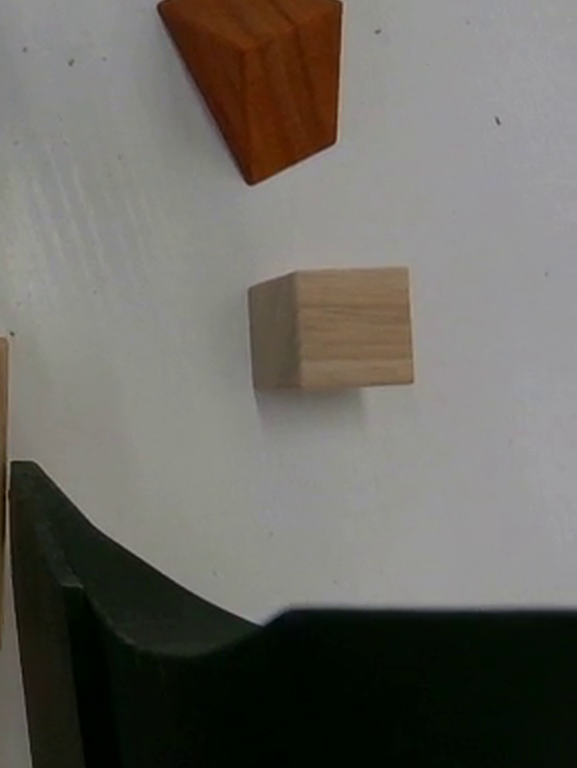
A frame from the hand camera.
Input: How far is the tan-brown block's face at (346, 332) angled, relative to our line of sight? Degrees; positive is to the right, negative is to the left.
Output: 27
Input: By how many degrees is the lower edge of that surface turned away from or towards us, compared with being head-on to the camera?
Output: 5° towards us
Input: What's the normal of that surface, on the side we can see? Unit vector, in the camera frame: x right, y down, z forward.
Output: [0.40, -0.01, -0.92]
